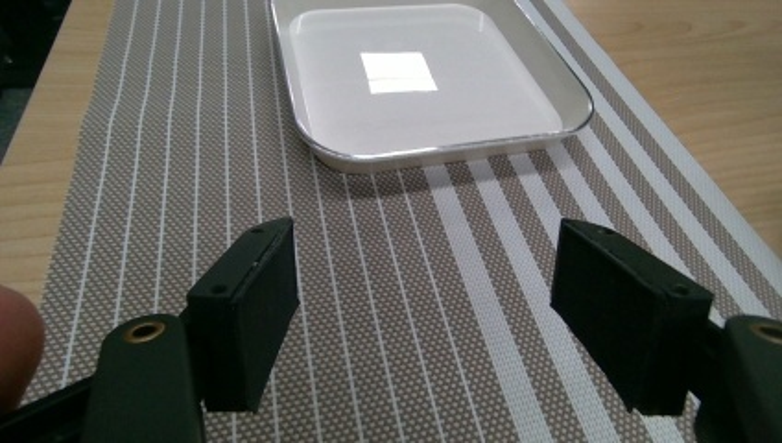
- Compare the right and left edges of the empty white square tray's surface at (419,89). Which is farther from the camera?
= The right edge
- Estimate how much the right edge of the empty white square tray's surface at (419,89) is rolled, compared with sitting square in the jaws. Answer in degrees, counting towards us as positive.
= -6
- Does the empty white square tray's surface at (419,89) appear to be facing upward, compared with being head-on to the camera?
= Yes
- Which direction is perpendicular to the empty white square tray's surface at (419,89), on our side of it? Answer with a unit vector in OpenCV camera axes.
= x=0.10, y=-0.55, z=-0.83
